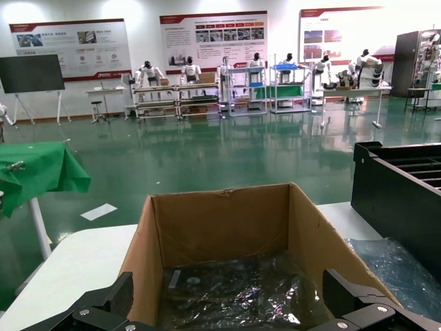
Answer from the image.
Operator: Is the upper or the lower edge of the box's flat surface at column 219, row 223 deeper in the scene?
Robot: Lower
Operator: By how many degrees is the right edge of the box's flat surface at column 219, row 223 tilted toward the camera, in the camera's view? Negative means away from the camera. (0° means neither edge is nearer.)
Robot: -6
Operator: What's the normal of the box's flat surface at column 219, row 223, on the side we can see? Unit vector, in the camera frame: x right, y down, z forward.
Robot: [0.09, 0.28, -0.95]
